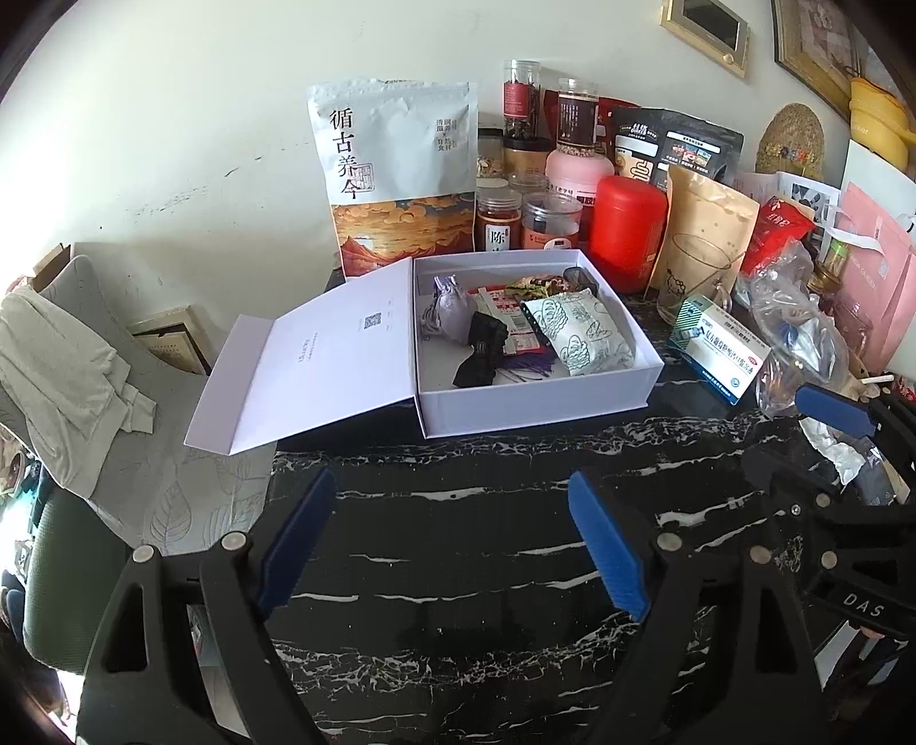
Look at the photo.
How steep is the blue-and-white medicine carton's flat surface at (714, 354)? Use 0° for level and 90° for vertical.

89°

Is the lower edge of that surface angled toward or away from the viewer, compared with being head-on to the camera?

Away

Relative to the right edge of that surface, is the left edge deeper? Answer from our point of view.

Yes

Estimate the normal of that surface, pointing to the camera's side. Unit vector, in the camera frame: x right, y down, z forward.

(-0.86, 0.38, -0.34)

